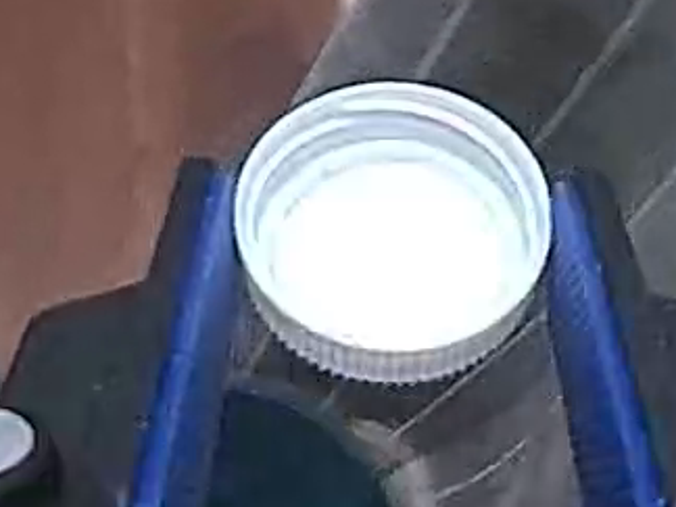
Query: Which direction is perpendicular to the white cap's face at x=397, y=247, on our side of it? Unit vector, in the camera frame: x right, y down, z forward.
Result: [0.07, -0.42, -0.90]
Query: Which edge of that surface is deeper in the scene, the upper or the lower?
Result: The upper edge
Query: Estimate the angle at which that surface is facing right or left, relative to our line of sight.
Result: Right by 7°
